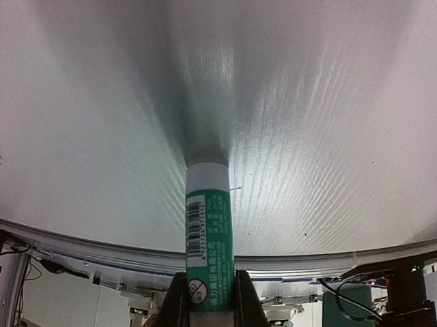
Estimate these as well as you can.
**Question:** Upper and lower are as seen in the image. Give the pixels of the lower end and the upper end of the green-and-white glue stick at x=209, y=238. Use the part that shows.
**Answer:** x=211, y=313 and x=208, y=163

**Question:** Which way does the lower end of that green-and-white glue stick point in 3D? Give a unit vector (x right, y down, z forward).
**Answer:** (0.03, 0.91, -0.40)

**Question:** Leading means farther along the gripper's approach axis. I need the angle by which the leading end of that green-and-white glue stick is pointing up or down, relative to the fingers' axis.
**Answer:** 40 degrees up

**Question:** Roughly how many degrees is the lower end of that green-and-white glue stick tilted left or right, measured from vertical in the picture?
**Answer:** 1 degree right

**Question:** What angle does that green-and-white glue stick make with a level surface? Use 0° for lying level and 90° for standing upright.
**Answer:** 77 degrees

